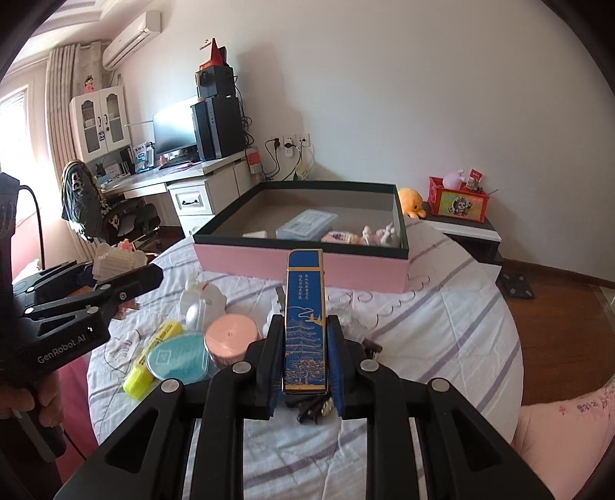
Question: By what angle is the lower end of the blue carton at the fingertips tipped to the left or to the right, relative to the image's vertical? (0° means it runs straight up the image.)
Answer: 1 degree left.

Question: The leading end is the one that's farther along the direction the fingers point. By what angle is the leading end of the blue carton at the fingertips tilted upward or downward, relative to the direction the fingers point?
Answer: 34 degrees up.

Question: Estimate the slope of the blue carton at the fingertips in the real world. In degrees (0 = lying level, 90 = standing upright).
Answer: 13 degrees.

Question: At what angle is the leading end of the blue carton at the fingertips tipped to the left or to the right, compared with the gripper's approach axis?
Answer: 2 degrees right.

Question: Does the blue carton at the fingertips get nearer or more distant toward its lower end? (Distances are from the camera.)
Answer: Nearer.

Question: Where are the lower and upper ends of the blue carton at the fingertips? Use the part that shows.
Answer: (x=303, y=394) and (x=306, y=249)

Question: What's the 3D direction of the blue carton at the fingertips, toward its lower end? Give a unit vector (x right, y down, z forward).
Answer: x=-0.01, y=0.72, z=-0.70

